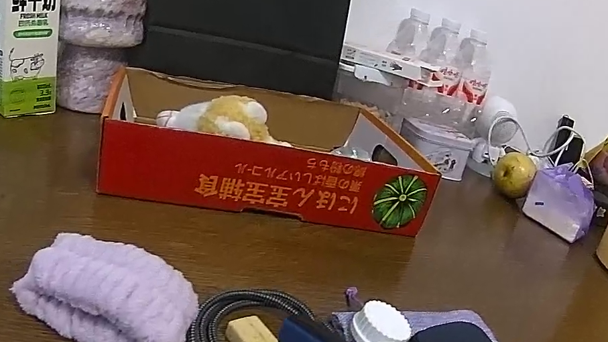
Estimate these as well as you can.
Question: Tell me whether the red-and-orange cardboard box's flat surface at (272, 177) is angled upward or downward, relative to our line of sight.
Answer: down

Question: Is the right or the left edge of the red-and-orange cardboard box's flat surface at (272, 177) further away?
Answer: right

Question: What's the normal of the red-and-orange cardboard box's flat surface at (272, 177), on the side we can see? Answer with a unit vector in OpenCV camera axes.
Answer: (0.24, 0.43, -0.87)

